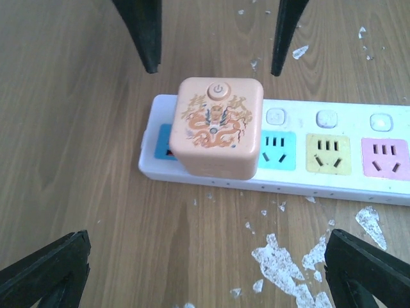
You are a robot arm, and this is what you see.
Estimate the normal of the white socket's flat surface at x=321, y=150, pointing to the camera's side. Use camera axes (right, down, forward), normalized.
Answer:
[-0.13, -0.36, -0.92]
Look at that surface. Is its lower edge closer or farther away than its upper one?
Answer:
closer
